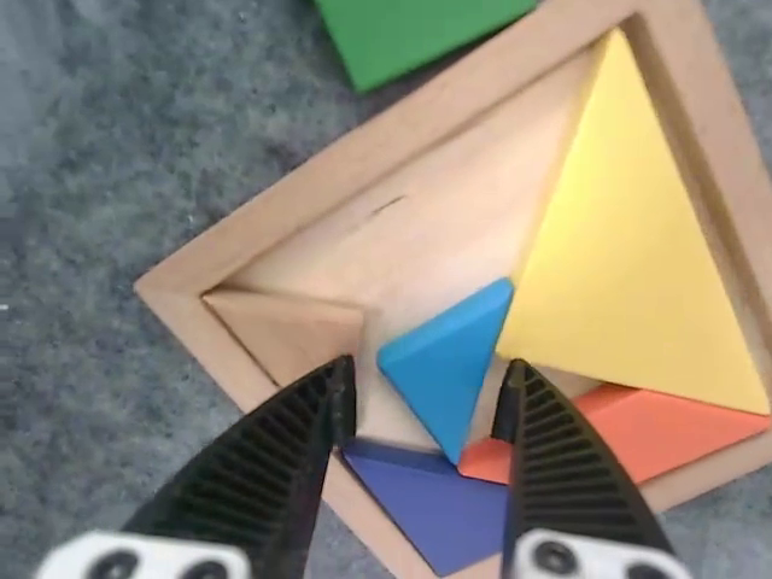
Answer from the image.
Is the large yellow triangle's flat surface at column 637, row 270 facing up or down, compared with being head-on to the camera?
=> Down.
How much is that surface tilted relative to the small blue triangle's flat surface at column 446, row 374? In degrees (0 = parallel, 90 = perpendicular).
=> 4°.
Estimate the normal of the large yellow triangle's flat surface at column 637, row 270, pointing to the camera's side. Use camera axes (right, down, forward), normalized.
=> x=-0.06, y=0.37, z=-0.93
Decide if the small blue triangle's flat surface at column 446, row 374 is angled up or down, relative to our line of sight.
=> Down.
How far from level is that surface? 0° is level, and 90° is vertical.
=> 2°.
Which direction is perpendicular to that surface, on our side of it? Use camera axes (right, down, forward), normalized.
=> x=0.01, y=0.36, z=-0.93
